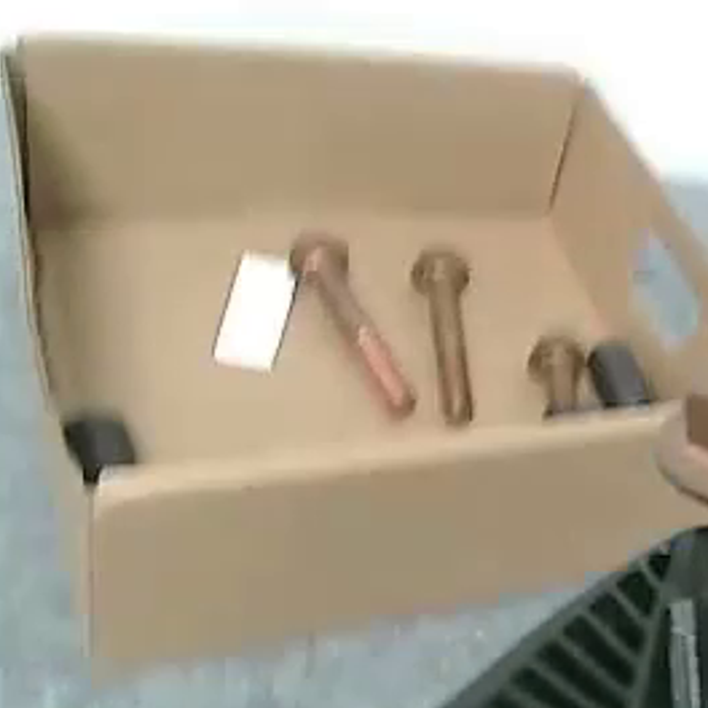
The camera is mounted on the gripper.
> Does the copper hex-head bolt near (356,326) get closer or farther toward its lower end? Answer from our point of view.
closer
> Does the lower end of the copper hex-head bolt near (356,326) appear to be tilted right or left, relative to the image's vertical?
right
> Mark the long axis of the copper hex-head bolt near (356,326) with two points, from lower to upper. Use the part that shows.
(407,415) and (303,233)
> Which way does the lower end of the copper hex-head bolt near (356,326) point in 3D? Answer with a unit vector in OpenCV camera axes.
[0.39, 0.74, -0.54]
